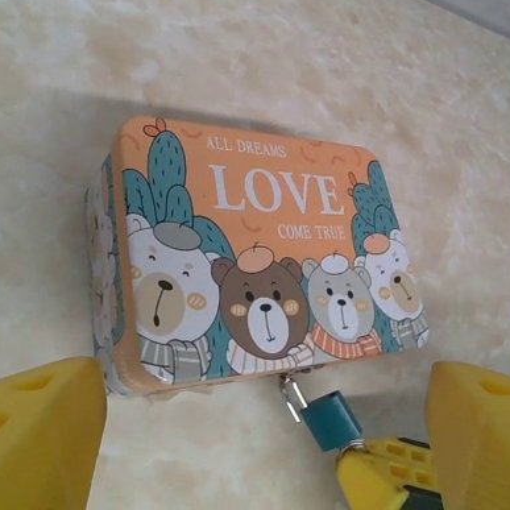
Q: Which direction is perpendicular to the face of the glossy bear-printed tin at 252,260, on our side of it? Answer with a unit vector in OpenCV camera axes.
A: [0.50, -0.32, -0.80]
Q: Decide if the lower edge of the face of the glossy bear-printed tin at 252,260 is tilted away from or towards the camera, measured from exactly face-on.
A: Towards.
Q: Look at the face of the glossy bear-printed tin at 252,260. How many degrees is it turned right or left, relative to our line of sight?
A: Right by 32°.
